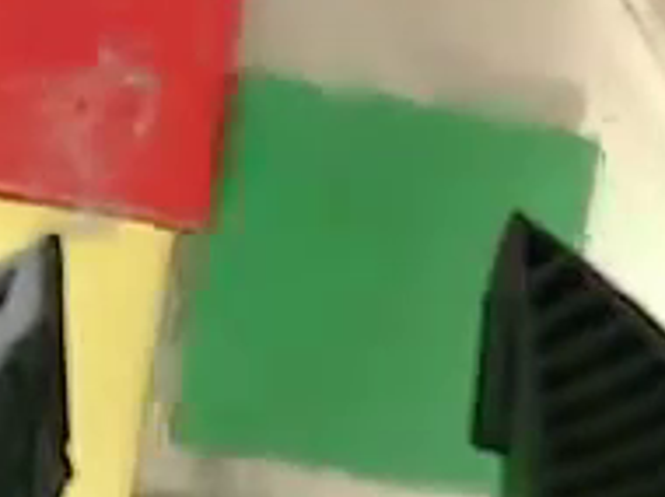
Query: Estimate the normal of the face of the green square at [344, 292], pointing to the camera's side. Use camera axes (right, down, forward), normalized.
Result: x=0.09, y=0.18, z=-0.98
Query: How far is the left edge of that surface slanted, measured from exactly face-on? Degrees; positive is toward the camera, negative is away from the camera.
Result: 6
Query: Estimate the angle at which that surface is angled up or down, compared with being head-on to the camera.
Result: 12 degrees down.
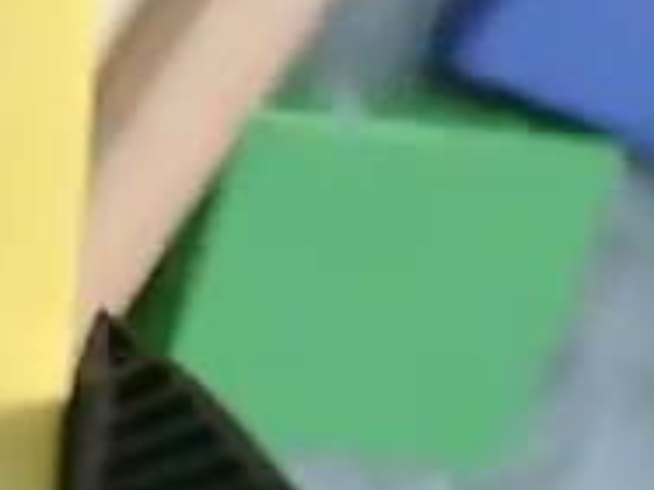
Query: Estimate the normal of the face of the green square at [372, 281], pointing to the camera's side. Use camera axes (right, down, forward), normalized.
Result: x=0.31, y=0.58, z=-0.76
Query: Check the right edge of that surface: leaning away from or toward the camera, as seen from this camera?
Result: Away.
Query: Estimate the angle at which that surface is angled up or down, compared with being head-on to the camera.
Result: 39 degrees down.
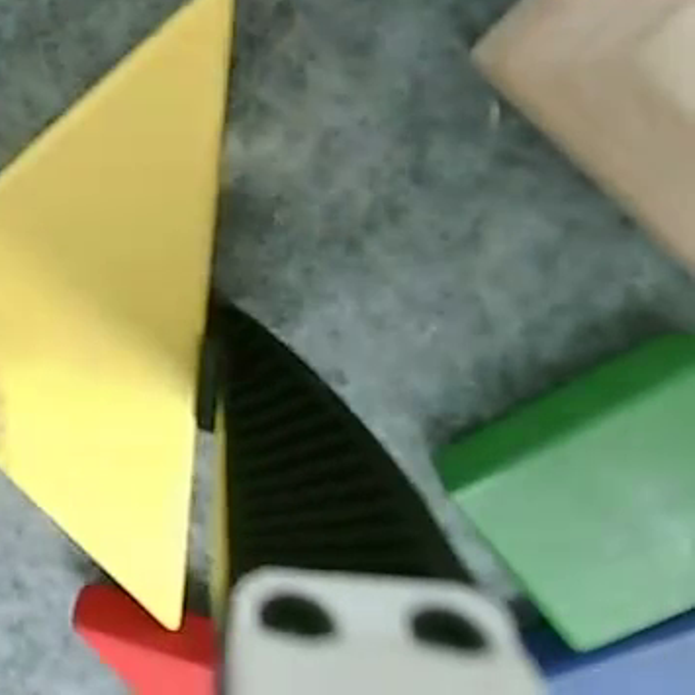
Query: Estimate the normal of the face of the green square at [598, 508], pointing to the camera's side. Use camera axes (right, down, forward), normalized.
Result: x=0.10, y=0.51, z=-0.86
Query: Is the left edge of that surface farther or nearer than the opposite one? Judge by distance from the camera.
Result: Nearer.
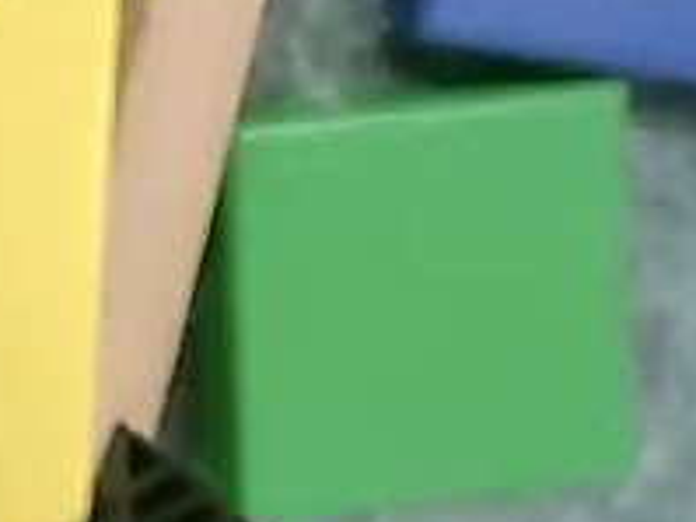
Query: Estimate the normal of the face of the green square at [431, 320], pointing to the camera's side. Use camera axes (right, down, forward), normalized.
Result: x=0.43, y=0.39, z=-0.82
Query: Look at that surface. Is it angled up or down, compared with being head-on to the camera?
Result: Down.
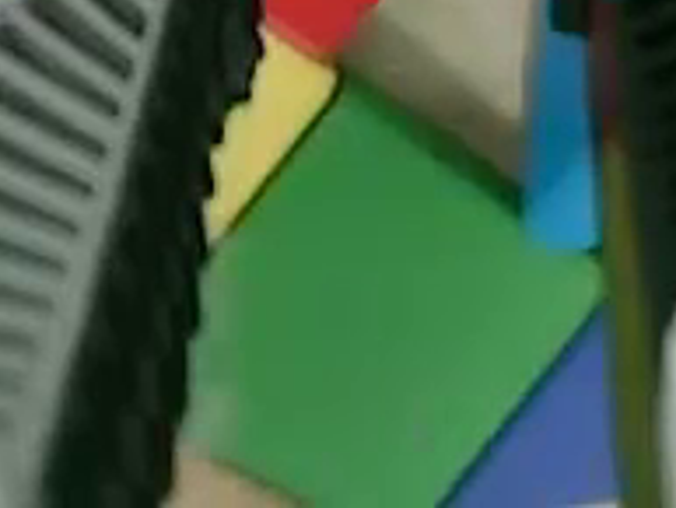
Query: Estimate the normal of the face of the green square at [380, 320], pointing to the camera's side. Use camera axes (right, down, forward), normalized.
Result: x=0.18, y=0.44, z=-0.88
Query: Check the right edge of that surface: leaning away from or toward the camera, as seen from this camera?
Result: Away.
